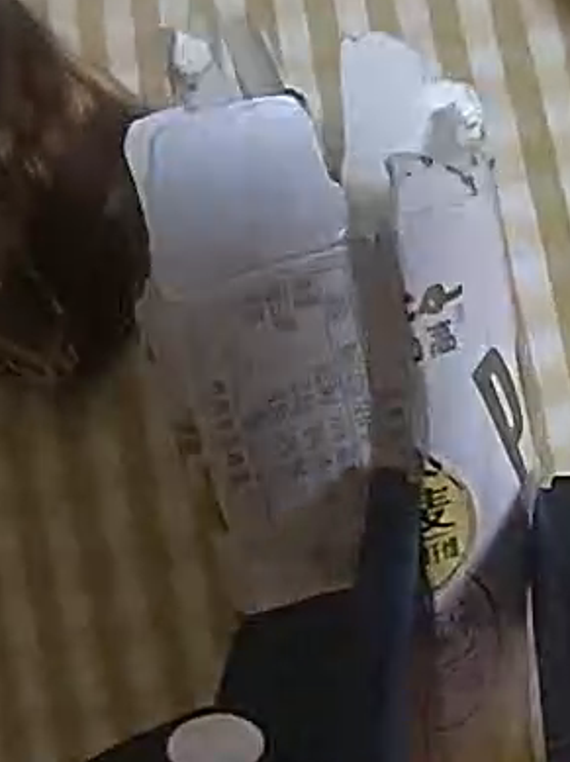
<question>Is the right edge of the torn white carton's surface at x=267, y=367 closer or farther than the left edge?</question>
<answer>Closer</answer>
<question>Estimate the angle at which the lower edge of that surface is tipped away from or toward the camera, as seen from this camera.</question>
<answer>8 degrees away from the camera</answer>
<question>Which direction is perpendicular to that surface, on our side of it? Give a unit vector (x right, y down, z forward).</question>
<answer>(-0.17, 0.15, -0.97)</answer>
